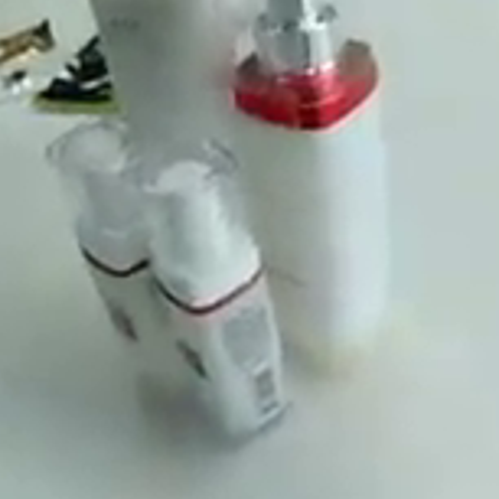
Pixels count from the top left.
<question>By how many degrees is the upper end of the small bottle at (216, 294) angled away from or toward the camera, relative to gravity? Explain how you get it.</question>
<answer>Ends: upper (176, 153); lower (257, 434)
Axis, lower to upper (right, down, forward): [-0.18, -0.78, -0.60]
Up: [-0.15, -0.71, -0.68]
Result: Away by 7 degrees</answer>
